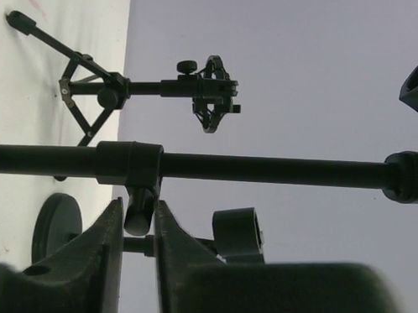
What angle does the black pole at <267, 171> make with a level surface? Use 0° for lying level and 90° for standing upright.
88°
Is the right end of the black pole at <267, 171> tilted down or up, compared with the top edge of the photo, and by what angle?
down by 3°
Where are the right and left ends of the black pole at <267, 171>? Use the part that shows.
<399, 178> and <160, 165>
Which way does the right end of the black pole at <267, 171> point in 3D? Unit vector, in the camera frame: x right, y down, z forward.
x=1.00, y=0.05, z=0.07
